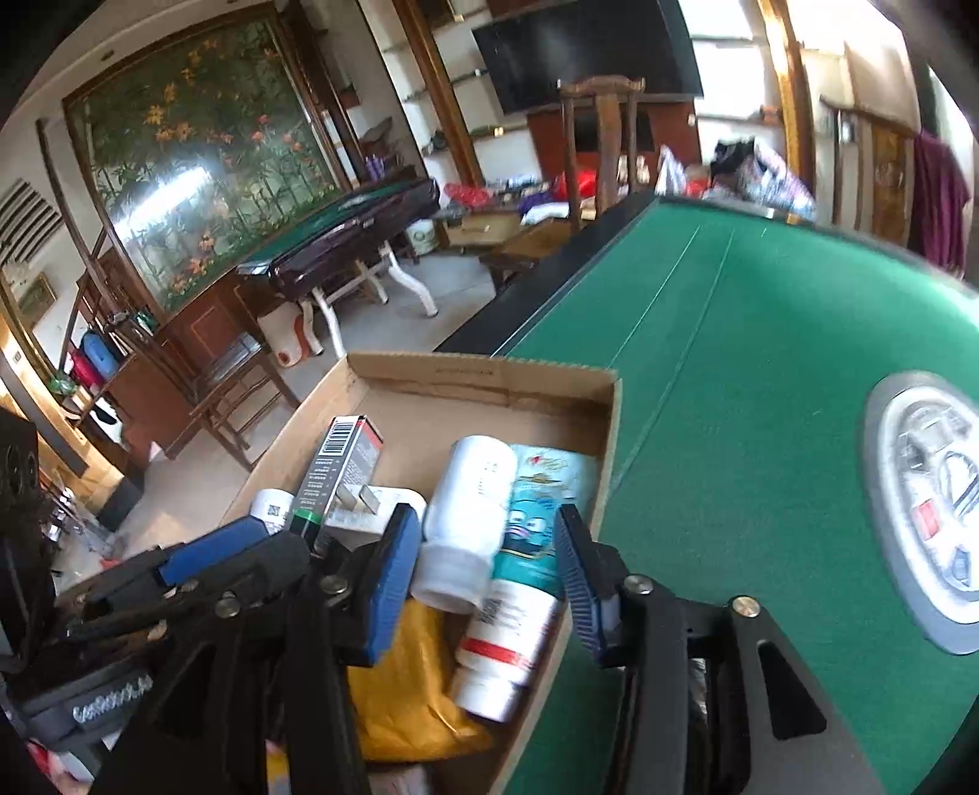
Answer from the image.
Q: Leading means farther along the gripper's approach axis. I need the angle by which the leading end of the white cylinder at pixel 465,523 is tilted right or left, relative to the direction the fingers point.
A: 15° right
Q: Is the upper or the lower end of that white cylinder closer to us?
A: lower
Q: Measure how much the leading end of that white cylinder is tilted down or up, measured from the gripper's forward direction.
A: 34° up
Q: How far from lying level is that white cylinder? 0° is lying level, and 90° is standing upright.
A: 1°
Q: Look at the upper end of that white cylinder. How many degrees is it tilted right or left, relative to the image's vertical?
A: 16° right
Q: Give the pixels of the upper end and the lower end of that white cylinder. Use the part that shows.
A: 489,437 and 440,609
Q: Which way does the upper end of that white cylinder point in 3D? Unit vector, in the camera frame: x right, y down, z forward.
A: x=0.22, y=-0.70, z=0.68
